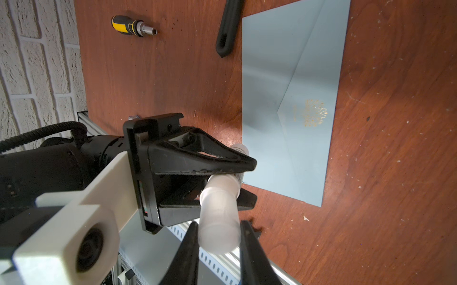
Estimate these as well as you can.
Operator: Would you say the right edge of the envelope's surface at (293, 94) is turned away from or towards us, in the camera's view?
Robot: Towards.
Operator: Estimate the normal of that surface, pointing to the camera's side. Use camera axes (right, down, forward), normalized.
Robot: (-0.52, 0.24, -0.82)
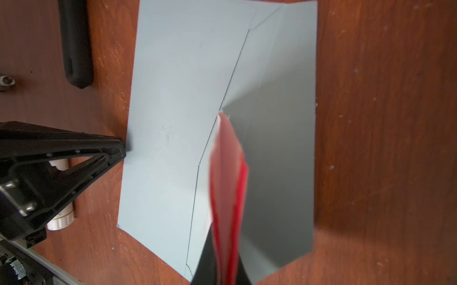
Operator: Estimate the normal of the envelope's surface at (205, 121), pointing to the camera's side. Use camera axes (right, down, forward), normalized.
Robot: (-0.33, 0.18, -0.93)
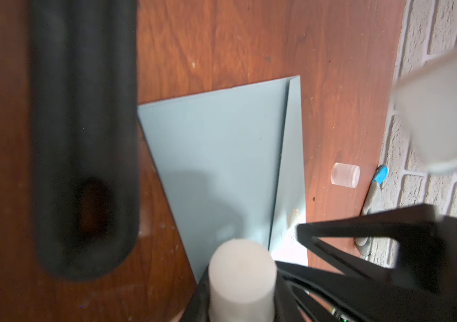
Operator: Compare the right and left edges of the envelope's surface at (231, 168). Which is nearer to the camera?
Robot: Left.
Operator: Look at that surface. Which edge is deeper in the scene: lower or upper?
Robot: Lower.
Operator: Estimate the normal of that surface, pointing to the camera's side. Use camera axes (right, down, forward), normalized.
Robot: (0.65, 0.12, -0.75)
